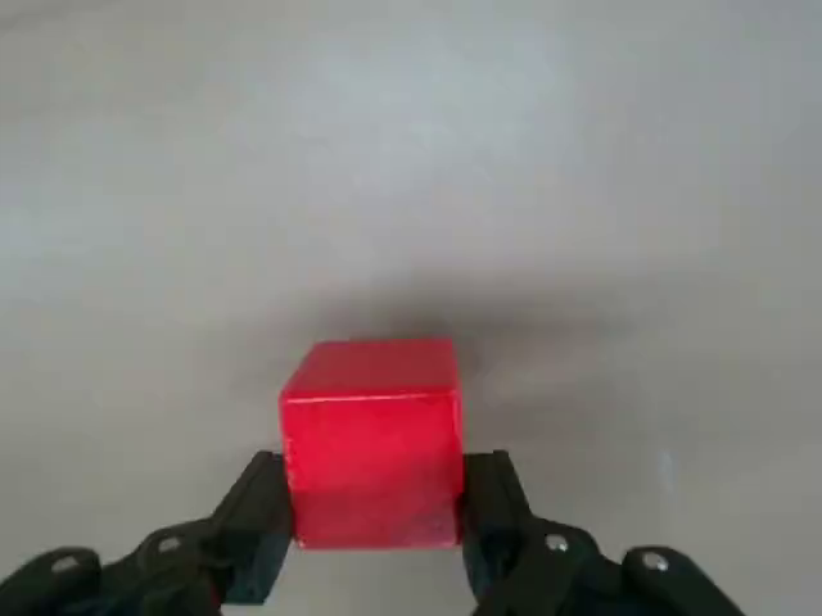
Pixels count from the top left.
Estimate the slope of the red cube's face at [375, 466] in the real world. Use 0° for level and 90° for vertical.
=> 1 degree
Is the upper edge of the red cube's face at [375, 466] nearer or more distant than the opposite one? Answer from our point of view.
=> Nearer
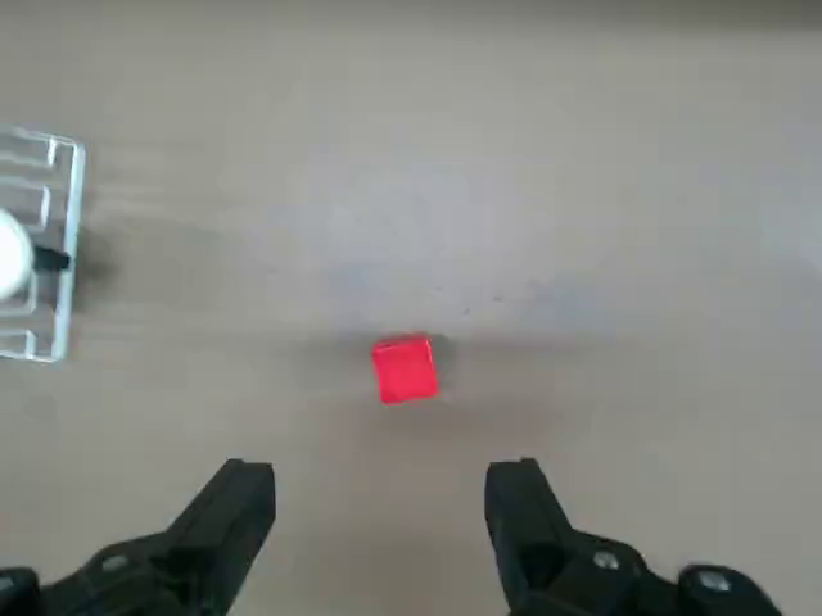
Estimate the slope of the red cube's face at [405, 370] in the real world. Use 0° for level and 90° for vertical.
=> 5 degrees
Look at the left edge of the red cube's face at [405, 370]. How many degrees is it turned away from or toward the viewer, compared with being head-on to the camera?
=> 2 degrees toward
